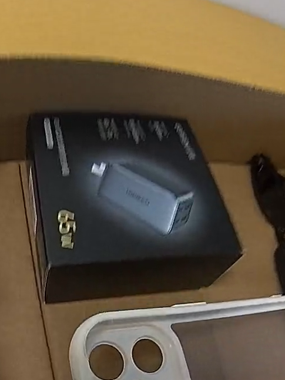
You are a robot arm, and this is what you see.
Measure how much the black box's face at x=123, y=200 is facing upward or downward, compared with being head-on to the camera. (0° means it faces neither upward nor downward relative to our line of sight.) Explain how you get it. Normal (right, down, forward): x=0.30, y=-0.60, z=-0.74
Result: up by 37°
